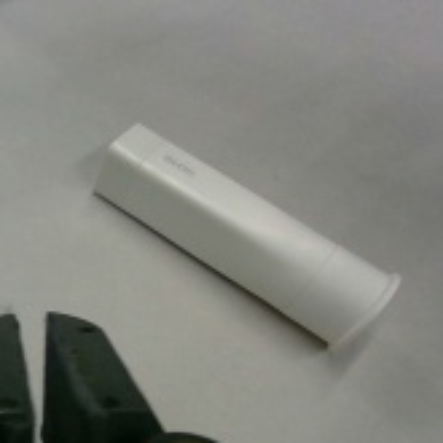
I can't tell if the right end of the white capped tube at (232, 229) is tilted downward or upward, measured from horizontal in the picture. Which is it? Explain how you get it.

Ends: right (375, 318); left (106, 150)
Result: Downward.

